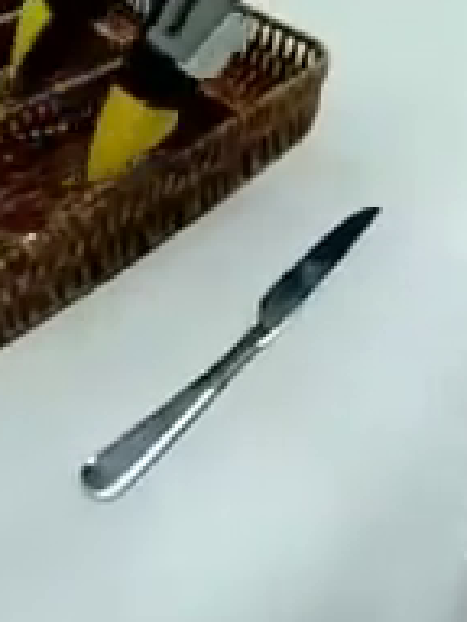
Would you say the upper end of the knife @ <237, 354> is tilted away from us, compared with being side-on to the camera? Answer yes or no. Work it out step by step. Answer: Ends: upper <367, 200>; lower <93, 494>
Axis, lower to upper (right, down, forward): x=0.55, y=-0.59, z=0.59
Result: Yes
